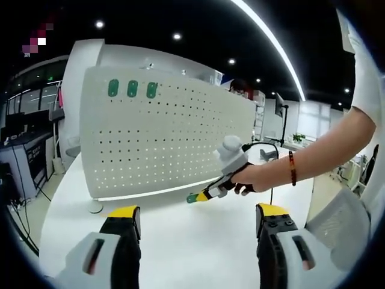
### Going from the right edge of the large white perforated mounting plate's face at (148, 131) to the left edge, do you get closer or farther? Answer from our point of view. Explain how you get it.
Normal (right, down, forward): x=0.55, y=0.24, z=-0.80
Result: closer

